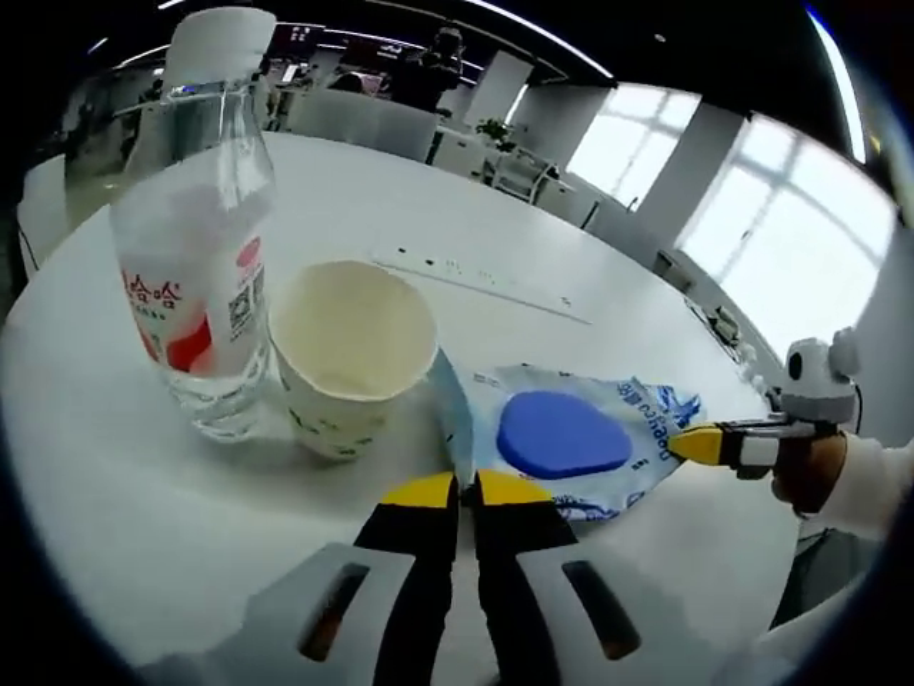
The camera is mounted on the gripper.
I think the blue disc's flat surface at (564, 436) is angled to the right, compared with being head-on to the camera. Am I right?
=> Yes.
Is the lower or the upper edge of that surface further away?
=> Upper.
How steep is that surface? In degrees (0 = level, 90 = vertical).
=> 9°.
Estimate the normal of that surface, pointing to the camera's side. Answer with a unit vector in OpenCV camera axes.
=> (0.26, -0.77, -0.58)
